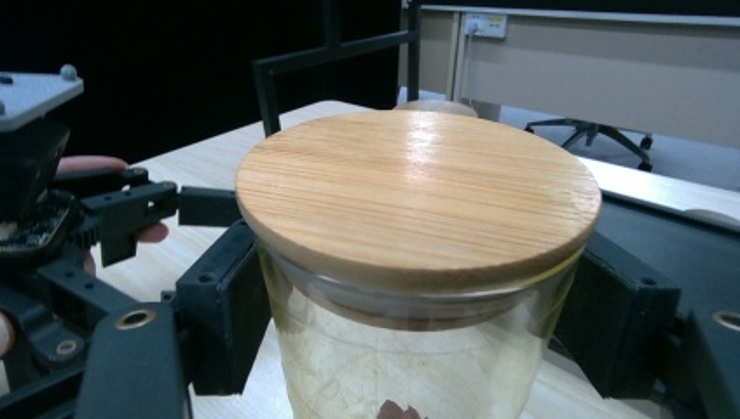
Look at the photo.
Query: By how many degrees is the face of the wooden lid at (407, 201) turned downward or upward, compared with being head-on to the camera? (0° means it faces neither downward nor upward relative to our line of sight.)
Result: up by 56 degrees
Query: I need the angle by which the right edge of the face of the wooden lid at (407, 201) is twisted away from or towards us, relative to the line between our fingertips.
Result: 0 degrees
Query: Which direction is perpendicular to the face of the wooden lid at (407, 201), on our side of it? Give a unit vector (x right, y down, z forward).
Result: (0.01, -0.82, -0.58)
